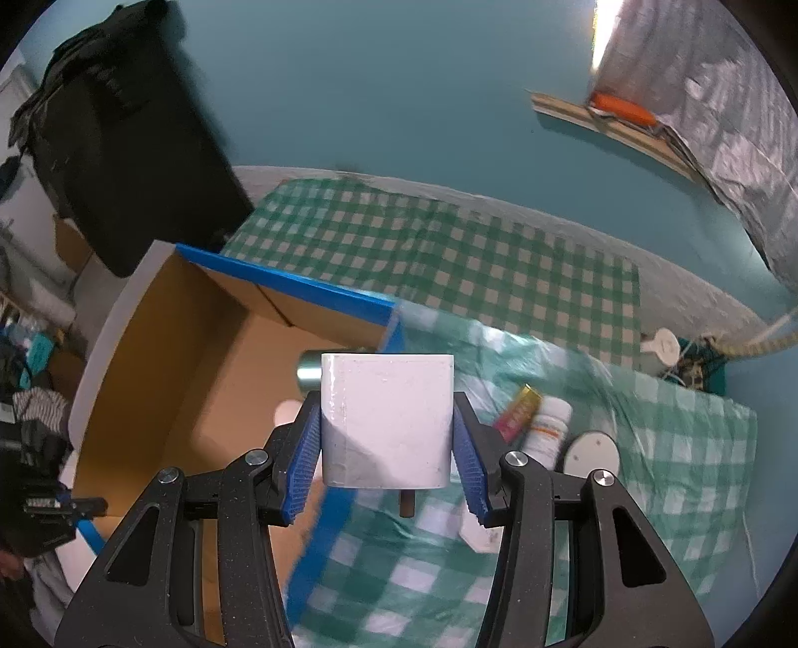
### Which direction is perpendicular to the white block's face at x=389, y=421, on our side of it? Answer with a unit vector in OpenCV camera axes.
(0.05, -0.14, -0.99)

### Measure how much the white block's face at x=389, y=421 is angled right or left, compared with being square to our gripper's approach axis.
0°

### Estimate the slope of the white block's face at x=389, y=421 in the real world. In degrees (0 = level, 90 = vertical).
19°

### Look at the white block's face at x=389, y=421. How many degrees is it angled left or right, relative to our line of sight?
right by 1°

